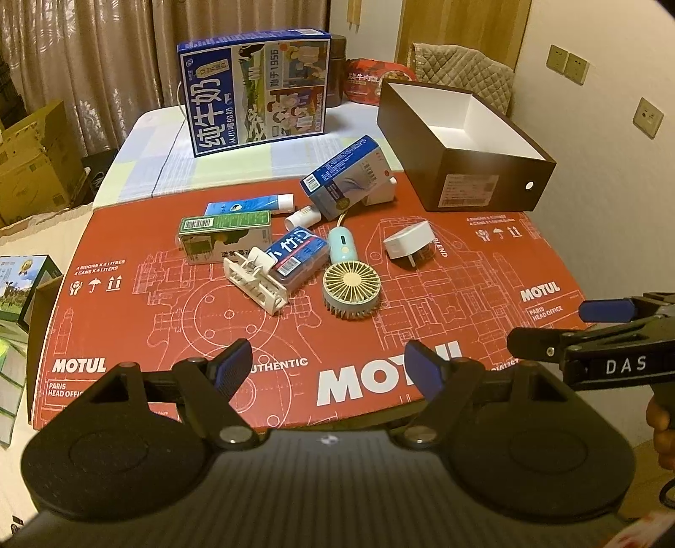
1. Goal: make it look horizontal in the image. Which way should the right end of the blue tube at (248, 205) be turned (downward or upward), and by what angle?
turn it 6 degrees downward
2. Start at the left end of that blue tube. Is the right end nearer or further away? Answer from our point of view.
nearer
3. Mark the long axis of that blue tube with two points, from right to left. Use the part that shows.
(293, 201) and (204, 210)
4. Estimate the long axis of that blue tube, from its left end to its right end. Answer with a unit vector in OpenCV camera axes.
x=0.99, y=-0.01, z=-0.16
